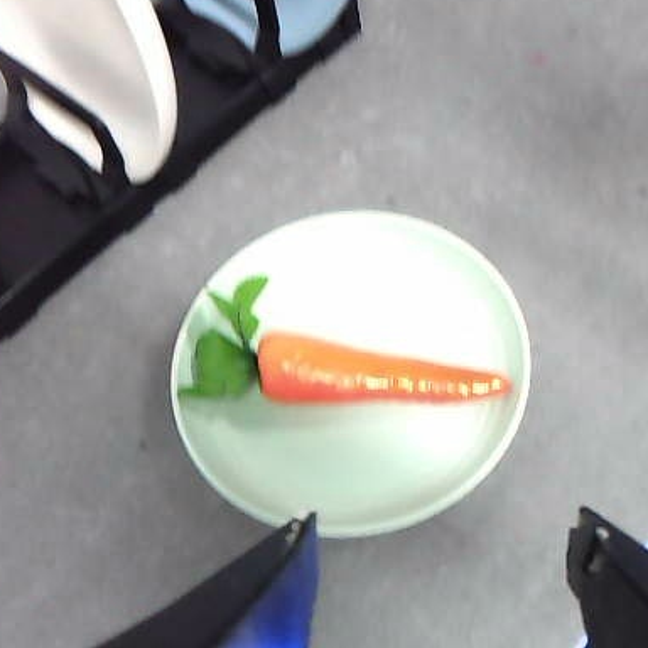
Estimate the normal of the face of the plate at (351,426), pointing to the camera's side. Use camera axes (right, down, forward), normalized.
[-0.17, -0.47, -0.87]
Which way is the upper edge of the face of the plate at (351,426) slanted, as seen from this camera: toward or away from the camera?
away from the camera
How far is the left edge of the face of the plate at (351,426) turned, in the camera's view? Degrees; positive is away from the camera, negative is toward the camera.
9
